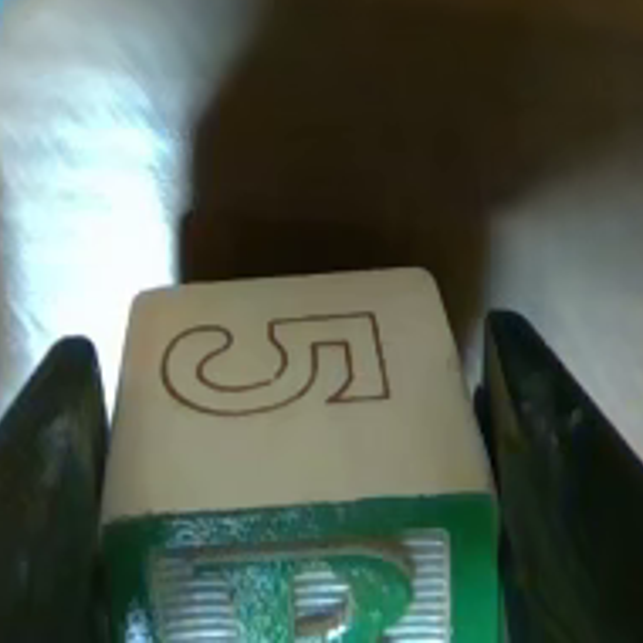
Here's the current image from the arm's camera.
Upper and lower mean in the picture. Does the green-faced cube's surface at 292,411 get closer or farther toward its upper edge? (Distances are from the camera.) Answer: Farther
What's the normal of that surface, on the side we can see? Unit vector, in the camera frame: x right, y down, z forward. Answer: x=-0.05, y=-0.83, z=-0.56
